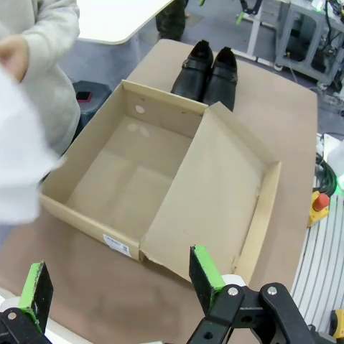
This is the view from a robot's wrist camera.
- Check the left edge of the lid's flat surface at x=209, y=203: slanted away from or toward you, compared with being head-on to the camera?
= Toward.
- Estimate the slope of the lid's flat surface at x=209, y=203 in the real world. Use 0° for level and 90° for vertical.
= 33 degrees.
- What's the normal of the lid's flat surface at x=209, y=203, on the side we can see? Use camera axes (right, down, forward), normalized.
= x=0.56, y=-0.19, z=-0.81
